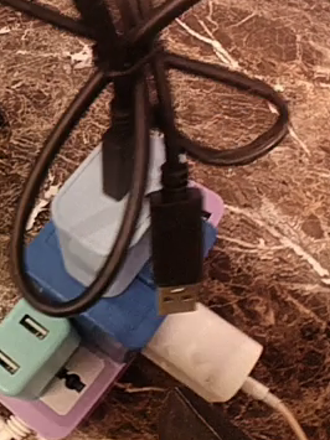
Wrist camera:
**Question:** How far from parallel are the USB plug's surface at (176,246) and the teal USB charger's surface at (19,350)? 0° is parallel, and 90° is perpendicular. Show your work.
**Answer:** Normal (right, down, forward): [0.17, 0.50, -0.85]
Other normal: [0.06, -0.41, -0.91]
Result: 55°

